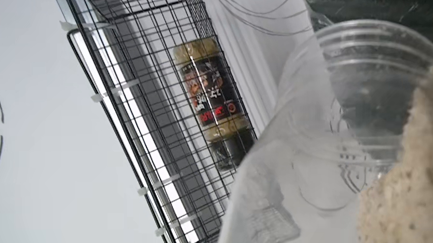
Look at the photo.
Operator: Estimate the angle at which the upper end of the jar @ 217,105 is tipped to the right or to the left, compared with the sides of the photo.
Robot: left by 20 deg
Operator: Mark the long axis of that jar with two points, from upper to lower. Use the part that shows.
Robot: 194,40 and 239,166
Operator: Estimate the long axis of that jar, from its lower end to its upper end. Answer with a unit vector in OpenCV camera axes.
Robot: x=-0.34, y=-0.94, z=-0.02
